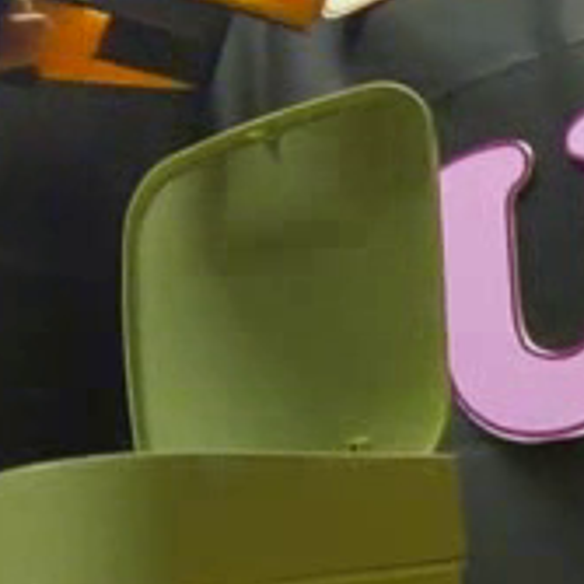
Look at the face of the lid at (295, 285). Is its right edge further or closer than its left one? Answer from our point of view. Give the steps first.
Normal (right, down, forward): (-0.62, -0.08, -0.78)
Result: Closer

